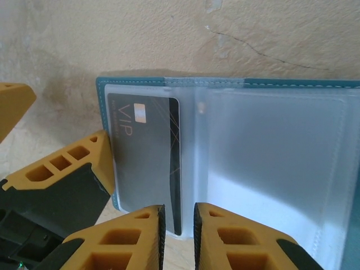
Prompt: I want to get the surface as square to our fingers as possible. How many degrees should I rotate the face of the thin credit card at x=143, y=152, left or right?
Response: Turn it 32 degrees right

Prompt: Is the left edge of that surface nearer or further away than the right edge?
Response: Further away

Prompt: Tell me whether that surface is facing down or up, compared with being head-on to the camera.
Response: Down

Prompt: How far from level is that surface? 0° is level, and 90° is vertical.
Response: 1 degree

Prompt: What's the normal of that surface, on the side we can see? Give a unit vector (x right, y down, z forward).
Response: x=-0.53, y=0.27, z=-0.80

